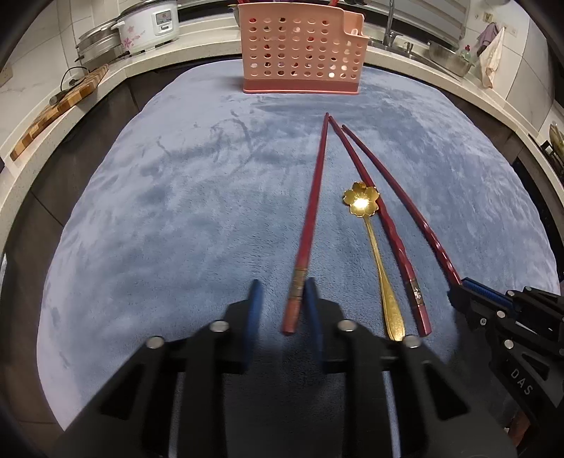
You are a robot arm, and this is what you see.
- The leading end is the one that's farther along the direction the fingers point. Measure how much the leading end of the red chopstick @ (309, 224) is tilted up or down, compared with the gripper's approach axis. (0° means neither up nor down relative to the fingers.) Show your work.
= Ends: upper (326, 112); lower (286, 334)
Axis, lower to upper (right, down, forward): (0.22, -0.82, 0.53)
Fingers: (-0.01, -0.27, 0.96)
Result: 42 deg up
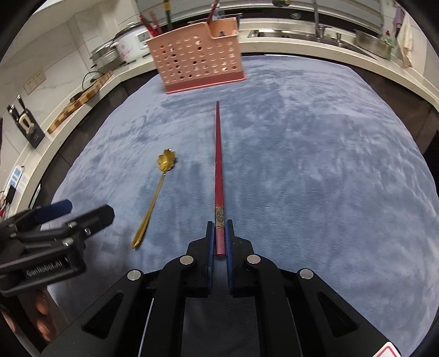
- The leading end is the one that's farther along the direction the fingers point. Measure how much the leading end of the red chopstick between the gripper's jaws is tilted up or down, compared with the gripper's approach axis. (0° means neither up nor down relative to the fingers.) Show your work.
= Ends: upper (217, 101); lower (220, 258)
Axis, lower to upper (right, down, forward): (-0.02, -0.77, 0.63)
Fingers: (0.00, -0.22, 0.98)
Result: 38 deg up
